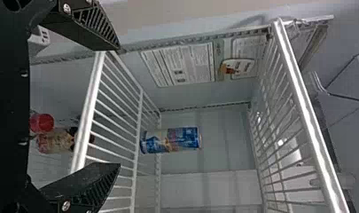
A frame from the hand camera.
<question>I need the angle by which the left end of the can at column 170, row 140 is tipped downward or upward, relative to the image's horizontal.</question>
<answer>downward by 5 degrees</answer>
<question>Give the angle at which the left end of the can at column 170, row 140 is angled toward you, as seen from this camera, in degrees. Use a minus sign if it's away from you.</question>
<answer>-12</answer>
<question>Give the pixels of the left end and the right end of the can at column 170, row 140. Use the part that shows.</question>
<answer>column 140, row 142 and column 200, row 137</answer>
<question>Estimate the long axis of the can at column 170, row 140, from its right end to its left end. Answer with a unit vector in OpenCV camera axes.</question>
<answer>x=-0.98, y=0.10, z=0.15</answer>
